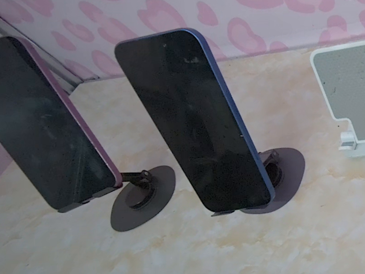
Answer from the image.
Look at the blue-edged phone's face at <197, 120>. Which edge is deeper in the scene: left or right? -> Left.
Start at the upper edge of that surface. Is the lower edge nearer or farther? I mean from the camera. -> Farther.
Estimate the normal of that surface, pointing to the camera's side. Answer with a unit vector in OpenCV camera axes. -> [-0.57, 0.39, -0.72]
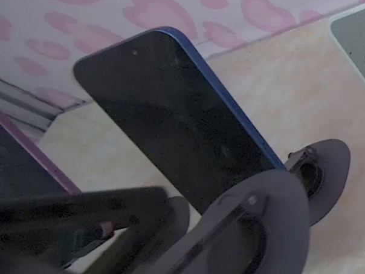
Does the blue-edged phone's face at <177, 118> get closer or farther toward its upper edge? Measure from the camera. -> Closer.
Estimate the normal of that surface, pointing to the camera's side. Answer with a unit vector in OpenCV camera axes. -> [-0.55, 0.45, -0.70]
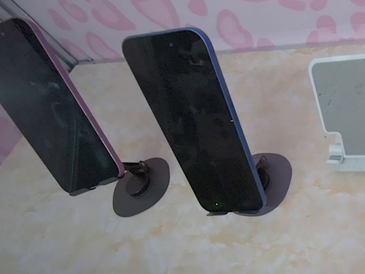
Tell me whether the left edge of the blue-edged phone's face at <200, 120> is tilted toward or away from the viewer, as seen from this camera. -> Away.
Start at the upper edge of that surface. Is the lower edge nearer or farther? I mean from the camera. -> Farther.
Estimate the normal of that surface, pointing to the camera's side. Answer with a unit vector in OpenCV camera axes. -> [-0.55, 0.39, -0.73]
